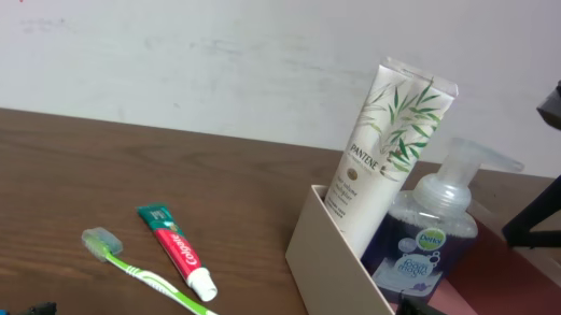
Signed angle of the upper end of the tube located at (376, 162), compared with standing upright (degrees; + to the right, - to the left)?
0
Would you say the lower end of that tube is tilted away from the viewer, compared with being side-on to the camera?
Yep
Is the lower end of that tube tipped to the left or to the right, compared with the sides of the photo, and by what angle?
Left by 25°
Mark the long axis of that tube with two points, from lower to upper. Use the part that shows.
(336, 248) and (420, 66)
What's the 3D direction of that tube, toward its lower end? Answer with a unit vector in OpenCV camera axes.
(-0.30, 0.91, 0.28)
